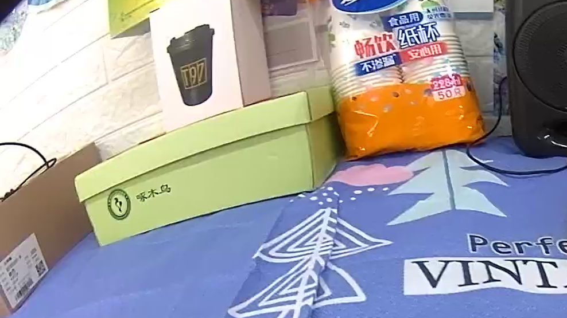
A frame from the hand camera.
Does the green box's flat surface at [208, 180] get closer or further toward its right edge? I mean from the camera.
closer
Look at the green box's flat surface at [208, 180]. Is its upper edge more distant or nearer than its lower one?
nearer
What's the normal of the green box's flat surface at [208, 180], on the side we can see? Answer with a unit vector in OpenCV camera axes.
x=-0.28, y=0.22, z=-0.94
